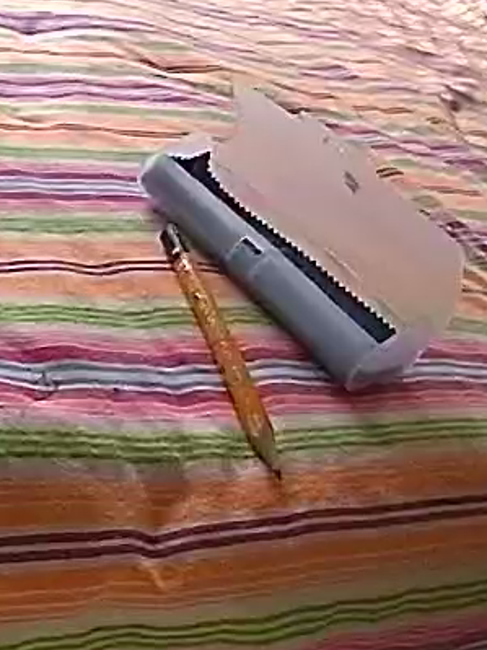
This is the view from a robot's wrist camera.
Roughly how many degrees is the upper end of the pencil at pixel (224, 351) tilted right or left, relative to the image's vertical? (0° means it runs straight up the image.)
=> Left by 25°.
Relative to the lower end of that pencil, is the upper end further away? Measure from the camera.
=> Yes.
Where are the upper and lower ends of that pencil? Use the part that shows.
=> (162, 227) and (278, 479)
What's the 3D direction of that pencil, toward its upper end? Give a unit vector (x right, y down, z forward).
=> [-0.35, -0.60, 0.72]
